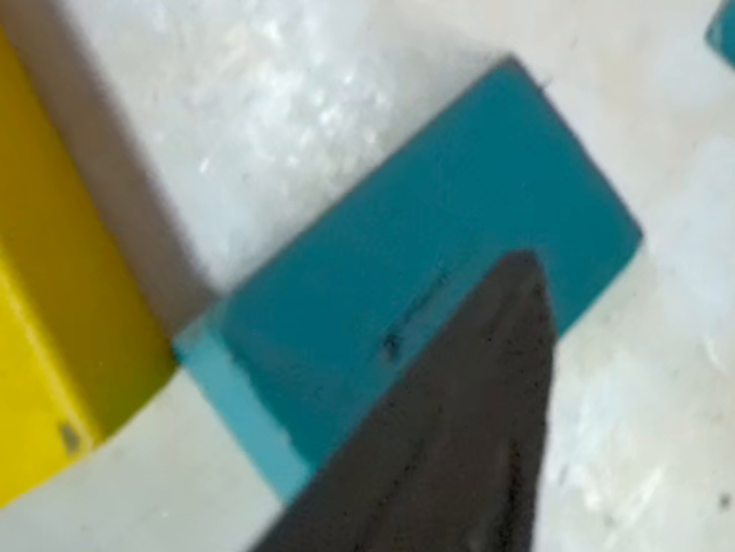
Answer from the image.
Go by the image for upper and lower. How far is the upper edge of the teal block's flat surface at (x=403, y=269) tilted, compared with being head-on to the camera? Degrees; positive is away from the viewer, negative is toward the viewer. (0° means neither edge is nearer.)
3
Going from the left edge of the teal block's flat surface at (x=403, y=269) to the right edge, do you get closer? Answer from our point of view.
no
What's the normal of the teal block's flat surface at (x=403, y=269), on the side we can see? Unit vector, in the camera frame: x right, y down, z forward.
[0.16, -0.04, -0.99]
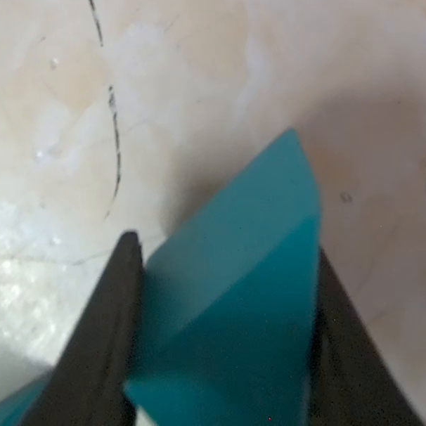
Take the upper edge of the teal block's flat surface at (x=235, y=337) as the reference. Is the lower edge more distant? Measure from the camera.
yes
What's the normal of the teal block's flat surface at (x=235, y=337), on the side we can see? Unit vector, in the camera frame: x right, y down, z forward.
[0.03, 0.43, -0.90]
